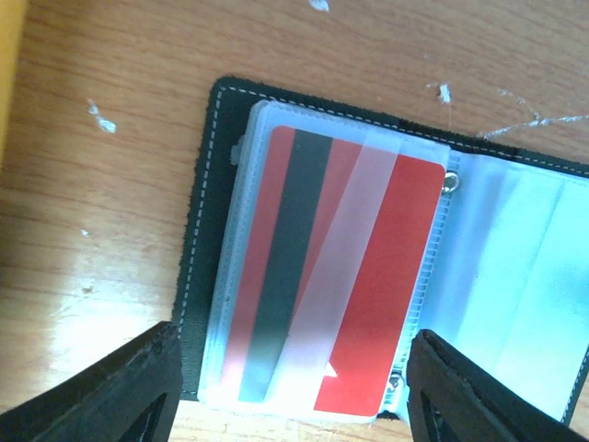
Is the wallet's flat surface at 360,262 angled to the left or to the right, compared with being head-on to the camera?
to the right
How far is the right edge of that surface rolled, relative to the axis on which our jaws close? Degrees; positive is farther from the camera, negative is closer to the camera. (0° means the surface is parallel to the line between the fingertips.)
9
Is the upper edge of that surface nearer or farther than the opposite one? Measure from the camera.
nearer
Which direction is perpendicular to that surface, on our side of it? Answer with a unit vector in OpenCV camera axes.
[0.14, 0.17, -0.97]
